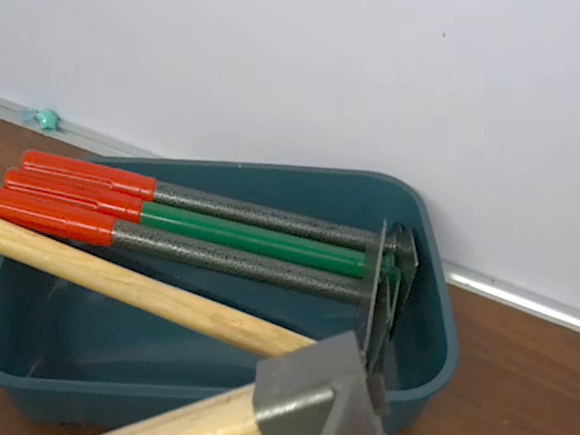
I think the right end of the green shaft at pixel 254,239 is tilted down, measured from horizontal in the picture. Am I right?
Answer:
Yes
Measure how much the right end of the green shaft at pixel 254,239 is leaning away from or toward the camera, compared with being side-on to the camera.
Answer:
Away by 3°
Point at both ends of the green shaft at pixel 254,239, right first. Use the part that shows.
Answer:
366,266 and 141,212
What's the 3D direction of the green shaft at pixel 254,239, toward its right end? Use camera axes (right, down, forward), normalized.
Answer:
(0.97, 0.22, 0.10)
